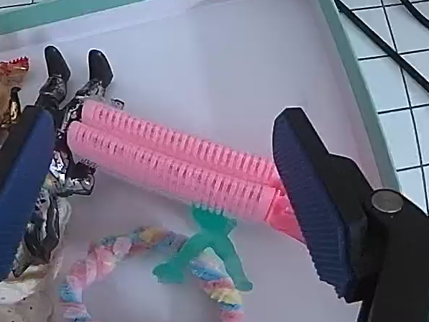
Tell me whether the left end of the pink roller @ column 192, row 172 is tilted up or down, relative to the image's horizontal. Up
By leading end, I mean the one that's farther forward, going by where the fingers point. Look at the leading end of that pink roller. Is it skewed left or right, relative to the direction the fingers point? Left
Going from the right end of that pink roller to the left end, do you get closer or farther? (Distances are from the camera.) Farther
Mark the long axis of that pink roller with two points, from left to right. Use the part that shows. column 72, row 119 and column 314, row 216
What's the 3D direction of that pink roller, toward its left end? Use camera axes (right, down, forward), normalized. x=-0.92, y=-0.37, z=0.13
